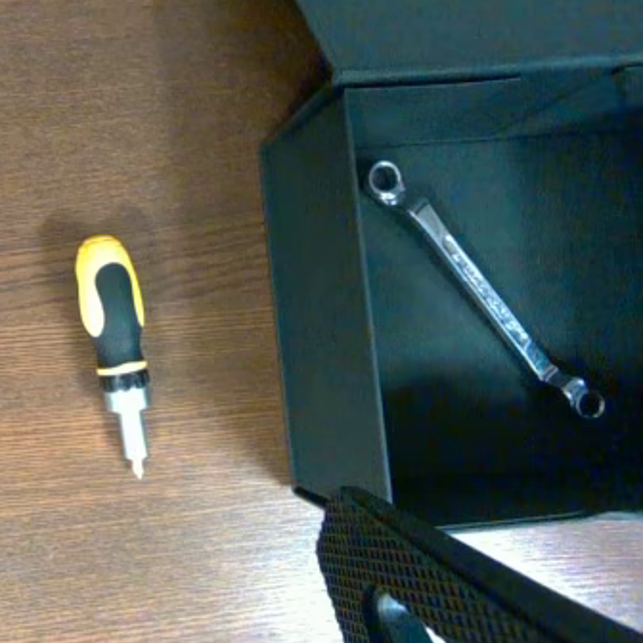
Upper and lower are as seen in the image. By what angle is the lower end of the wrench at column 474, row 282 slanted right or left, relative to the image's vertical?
right by 39°
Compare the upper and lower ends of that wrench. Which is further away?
lower
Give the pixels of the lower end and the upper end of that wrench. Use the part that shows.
column 587, row 421 and column 376, row 163
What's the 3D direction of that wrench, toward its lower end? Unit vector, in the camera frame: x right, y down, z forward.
(0.57, 0.78, 0.24)
